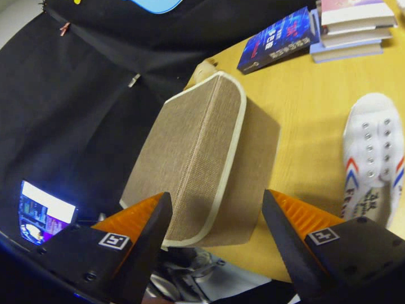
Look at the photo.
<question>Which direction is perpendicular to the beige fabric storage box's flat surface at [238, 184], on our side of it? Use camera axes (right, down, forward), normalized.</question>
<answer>x=0.65, y=0.03, z=-0.76</answer>
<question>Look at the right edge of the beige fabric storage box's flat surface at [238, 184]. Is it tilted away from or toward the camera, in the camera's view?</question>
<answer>away</answer>
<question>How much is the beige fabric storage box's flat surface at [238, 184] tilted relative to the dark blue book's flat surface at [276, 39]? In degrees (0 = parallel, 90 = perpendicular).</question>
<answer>79°</answer>
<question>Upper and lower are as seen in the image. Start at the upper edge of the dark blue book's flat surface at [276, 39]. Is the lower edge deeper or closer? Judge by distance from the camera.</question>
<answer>closer</answer>
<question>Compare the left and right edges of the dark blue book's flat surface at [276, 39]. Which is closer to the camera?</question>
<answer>right</answer>
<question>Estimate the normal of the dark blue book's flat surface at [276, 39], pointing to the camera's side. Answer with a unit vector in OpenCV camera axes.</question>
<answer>x=-0.81, y=-0.38, z=-0.45</answer>
